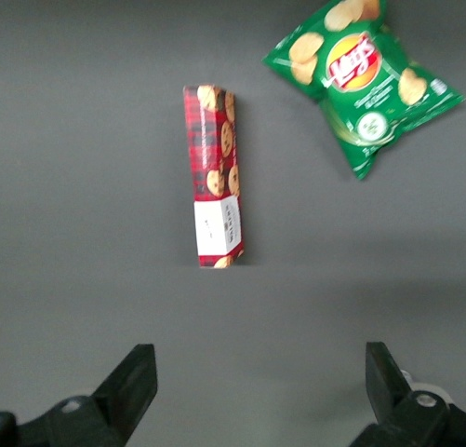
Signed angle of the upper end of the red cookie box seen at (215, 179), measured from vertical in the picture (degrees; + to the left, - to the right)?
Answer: 4
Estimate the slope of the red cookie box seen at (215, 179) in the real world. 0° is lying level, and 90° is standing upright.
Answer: 1°
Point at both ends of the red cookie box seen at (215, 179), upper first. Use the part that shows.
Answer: (209, 85) and (221, 268)
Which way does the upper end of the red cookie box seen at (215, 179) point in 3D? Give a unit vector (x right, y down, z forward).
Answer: [-0.06, -0.99, -0.16]
